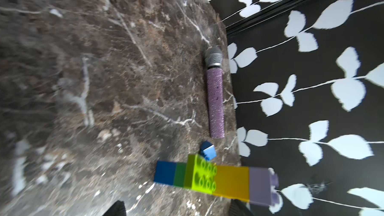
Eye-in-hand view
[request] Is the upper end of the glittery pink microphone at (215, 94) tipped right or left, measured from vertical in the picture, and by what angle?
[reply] left by 2°
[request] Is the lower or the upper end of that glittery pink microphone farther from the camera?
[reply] the upper end
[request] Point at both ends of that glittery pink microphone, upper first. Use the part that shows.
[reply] (213, 46) and (216, 138)
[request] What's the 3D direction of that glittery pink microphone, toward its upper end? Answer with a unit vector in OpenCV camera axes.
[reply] (-0.04, -0.99, 0.11)
